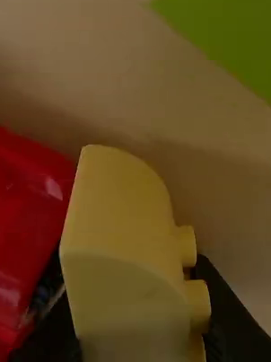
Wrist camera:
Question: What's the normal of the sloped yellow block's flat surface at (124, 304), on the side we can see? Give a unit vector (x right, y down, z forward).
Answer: [-0.01, 0.46, -0.89]

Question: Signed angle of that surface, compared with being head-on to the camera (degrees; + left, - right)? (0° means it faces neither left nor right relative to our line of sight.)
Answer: 3

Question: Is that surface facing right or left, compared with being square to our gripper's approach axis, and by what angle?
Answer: 1 deg right

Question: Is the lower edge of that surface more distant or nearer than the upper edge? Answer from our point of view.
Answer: More distant

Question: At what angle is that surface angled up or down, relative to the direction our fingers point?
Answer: 4 deg up

